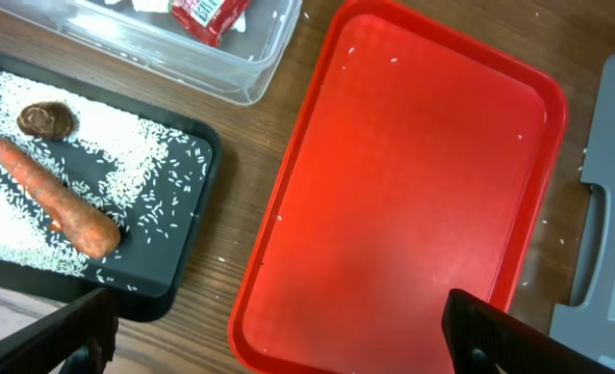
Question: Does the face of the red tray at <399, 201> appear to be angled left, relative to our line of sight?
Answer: nope

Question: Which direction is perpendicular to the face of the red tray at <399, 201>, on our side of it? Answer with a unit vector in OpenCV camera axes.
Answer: x=0.23, y=0.01, z=-0.97

